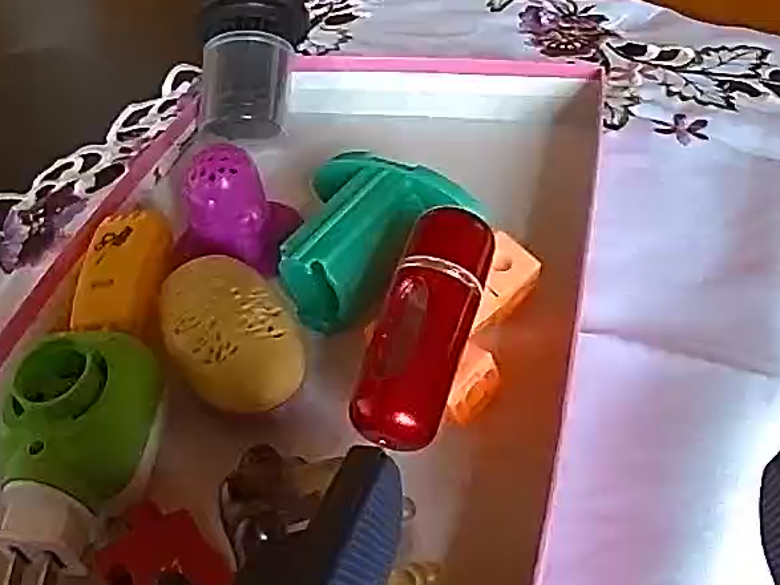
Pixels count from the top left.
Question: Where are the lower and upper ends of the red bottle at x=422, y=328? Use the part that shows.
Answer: x=386, y=449 and x=460, y=206

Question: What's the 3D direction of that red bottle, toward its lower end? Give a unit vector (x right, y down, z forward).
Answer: [-0.29, 0.86, -0.42]

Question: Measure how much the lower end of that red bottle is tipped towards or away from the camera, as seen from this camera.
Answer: 24 deg towards

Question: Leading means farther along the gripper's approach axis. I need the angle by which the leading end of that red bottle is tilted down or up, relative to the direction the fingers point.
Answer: 43 deg up

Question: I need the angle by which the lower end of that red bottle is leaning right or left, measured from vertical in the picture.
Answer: 17 deg left

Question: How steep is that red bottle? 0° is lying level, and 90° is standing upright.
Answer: 19 deg

